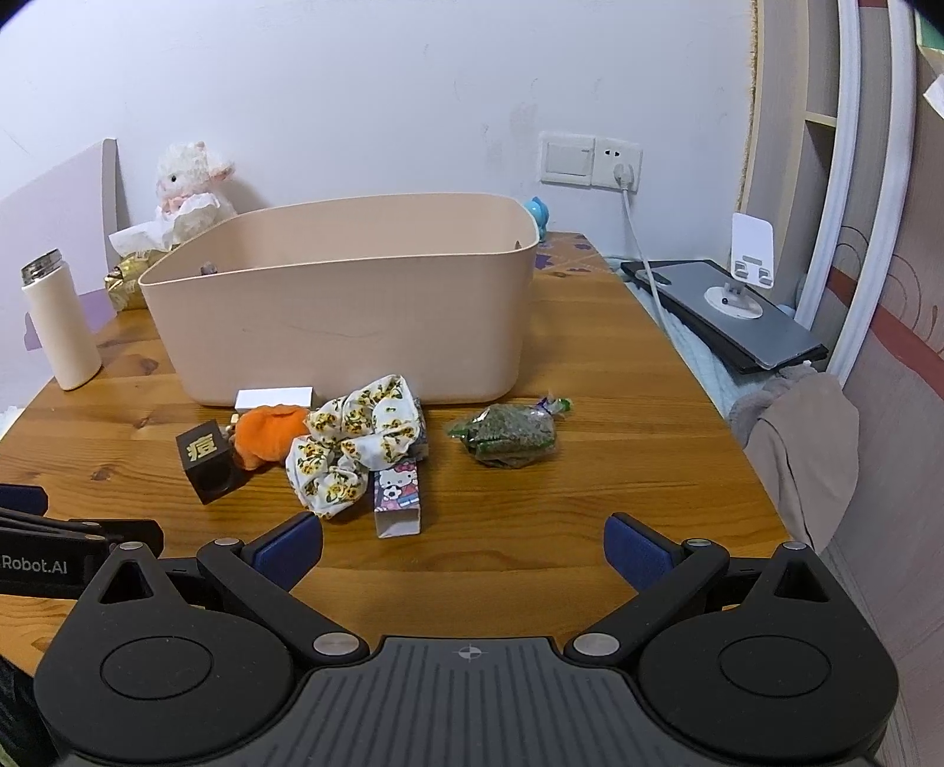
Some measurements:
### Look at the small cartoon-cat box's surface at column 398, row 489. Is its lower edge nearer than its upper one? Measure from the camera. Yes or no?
Yes

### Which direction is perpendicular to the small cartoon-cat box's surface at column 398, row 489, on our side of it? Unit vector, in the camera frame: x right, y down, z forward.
(-0.03, -0.81, -0.59)

